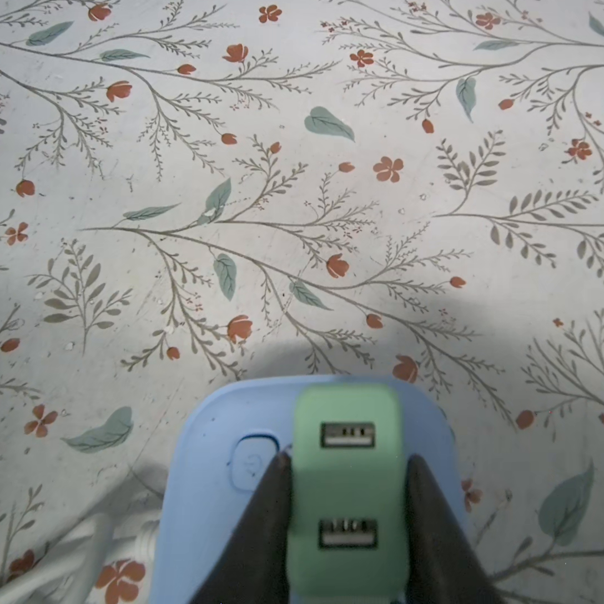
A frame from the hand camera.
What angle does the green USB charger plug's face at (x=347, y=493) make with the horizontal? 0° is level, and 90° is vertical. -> 1°.
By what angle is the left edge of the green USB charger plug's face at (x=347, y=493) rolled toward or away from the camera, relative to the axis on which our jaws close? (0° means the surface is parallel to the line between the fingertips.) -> 1° away from the camera.
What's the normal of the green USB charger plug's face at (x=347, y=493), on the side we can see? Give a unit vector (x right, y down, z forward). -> [-0.12, -0.33, -0.94]
